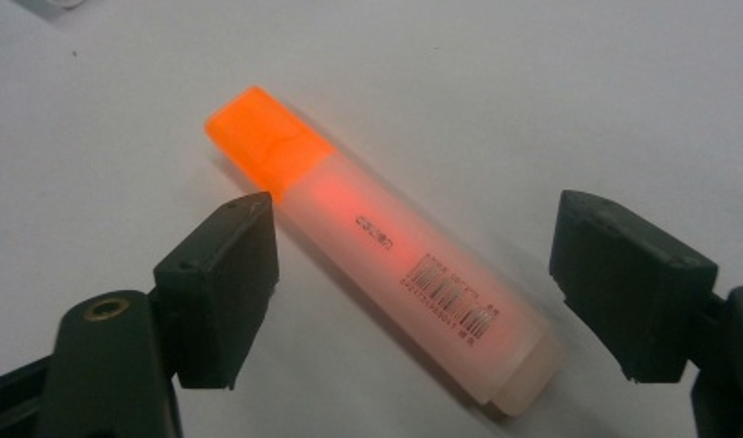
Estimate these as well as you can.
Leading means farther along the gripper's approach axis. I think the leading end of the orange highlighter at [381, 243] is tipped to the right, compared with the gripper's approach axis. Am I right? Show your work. Ends: left [223, 104]; right [544, 387]
Axis, right to left (right, down, forward): [-0.71, -0.61, 0.35]
Fingers: [0.03, -0.30, 0.95]
Result: no
